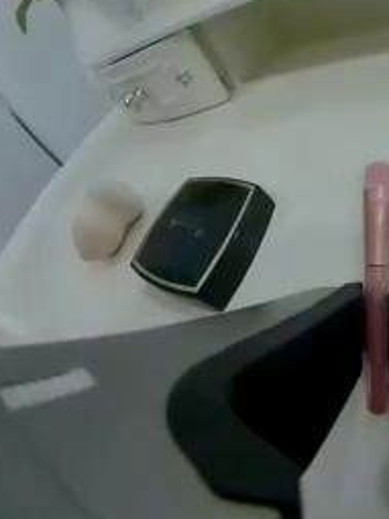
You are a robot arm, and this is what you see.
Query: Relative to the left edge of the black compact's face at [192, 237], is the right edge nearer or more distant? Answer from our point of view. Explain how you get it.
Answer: Normal (right, down, forward): [-0.63, -0.45, -0.63]
Result: nearer
